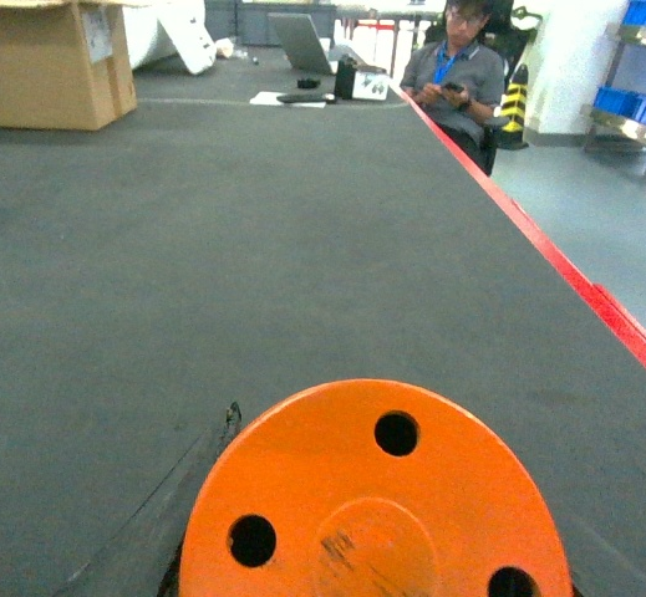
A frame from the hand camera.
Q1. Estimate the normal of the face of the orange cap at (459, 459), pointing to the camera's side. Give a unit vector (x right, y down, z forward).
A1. [0.04, -0.14, -0.99]

